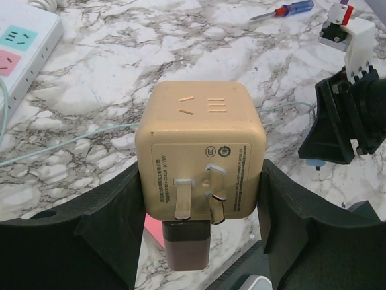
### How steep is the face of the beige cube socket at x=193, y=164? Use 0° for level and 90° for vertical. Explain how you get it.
Normal (right, down, forward): [0.01, 0.53, -0.85]
Up: [0.22, -0.36, -0.91]
Result: 54 degrees

